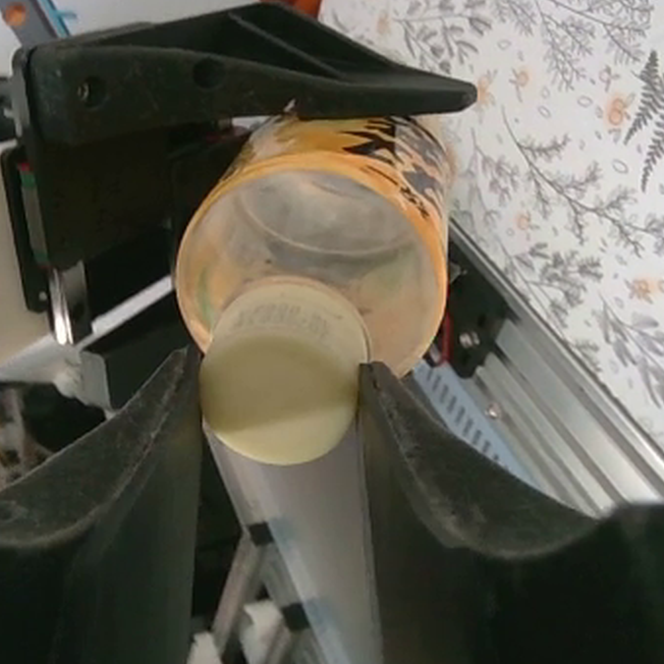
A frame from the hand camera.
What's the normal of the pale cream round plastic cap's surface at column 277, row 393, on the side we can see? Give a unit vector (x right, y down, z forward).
[0.06, 0.35, -0.94]
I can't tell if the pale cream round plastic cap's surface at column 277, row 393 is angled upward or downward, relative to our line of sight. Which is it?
down
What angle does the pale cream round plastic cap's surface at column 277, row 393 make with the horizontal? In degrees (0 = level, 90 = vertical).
65°
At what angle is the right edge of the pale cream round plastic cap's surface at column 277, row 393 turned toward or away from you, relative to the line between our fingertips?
1° away
